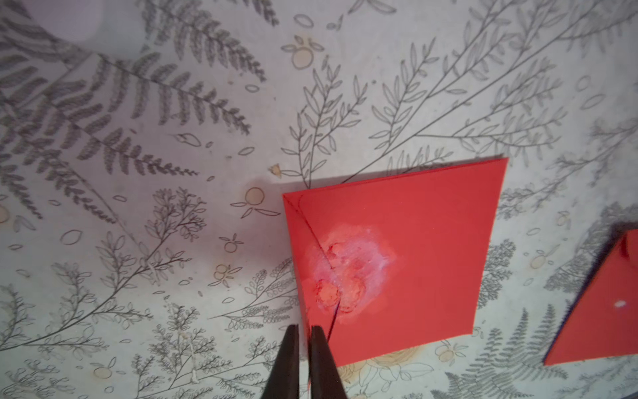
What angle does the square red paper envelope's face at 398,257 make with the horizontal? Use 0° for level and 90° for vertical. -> 1 deg.
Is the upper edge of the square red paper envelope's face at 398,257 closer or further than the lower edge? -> Closer.
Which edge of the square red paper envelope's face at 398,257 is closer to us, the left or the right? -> Left.
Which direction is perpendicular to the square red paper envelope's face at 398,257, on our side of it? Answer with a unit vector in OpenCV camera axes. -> x=0.16, y=0.33, z=-0.93
